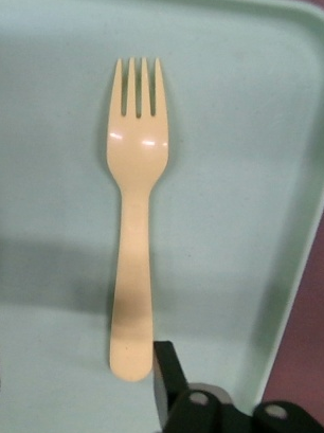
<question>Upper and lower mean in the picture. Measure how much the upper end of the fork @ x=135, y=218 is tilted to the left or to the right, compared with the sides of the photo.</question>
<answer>to the right by 2°</answer>
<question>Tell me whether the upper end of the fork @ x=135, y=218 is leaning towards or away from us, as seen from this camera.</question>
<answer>towards us</answer>
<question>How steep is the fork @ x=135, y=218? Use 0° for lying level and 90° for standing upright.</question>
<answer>2°</answer>
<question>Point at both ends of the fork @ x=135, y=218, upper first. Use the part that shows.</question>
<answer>x=142, y=58 and x=129, y=380</answer>
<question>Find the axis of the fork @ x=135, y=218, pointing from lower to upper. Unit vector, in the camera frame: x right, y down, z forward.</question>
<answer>(0.06, -0.93, -0.37)</answer>
